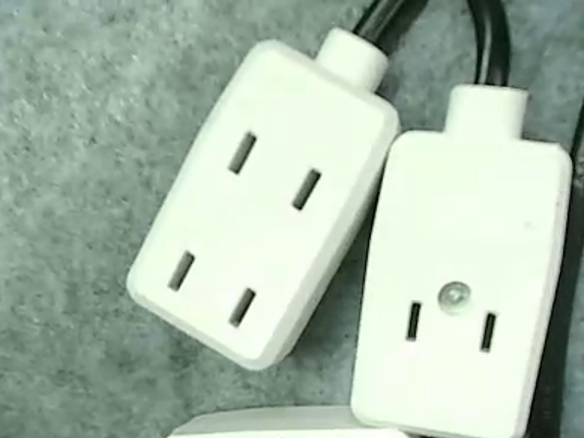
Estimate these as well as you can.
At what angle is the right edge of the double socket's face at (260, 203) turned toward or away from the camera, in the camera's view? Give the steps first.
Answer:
Normal (right, down, forward): x=-0.18, y=0.01, z=-0.98
Result: toward by 13 degrees
